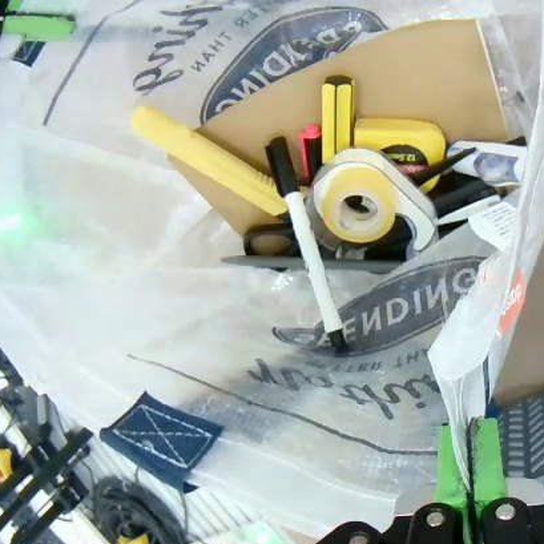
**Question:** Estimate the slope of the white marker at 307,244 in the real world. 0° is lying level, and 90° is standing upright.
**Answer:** 19°

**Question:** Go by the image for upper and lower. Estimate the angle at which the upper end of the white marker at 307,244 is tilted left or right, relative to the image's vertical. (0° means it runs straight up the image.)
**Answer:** 18° left

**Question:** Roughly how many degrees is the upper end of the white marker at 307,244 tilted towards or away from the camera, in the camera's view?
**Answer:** 17° away from the camera

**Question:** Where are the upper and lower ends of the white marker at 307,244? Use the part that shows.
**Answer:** 274,139 and 342,349

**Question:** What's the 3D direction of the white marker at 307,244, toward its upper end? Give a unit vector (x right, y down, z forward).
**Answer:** [-0.29, -0.92, 0.24]

